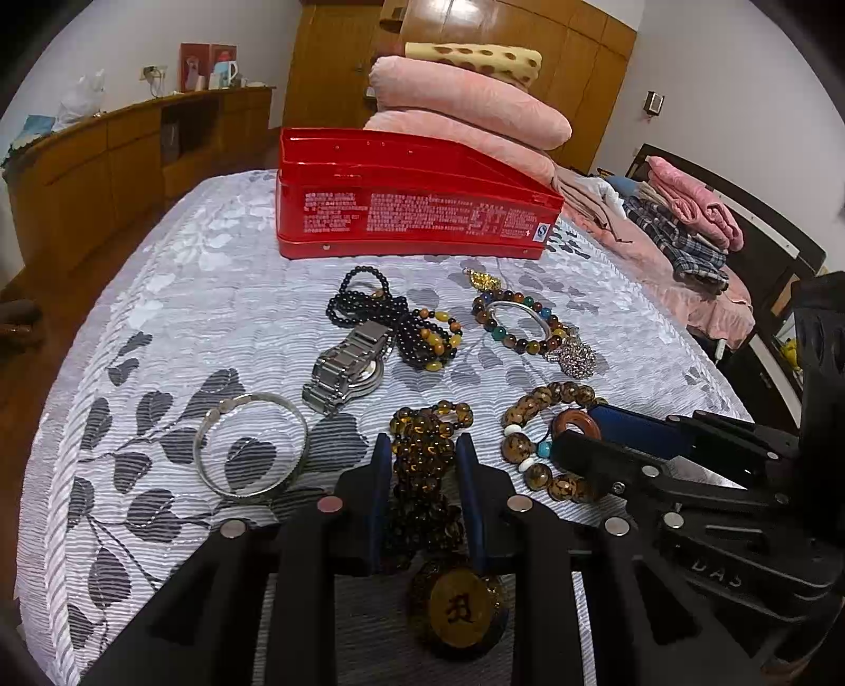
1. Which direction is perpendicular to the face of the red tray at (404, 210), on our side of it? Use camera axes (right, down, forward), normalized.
x=0.37, y=0.68, z=-0.63
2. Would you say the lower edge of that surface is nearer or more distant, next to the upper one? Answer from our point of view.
more distant
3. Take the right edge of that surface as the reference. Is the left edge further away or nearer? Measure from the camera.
nearer
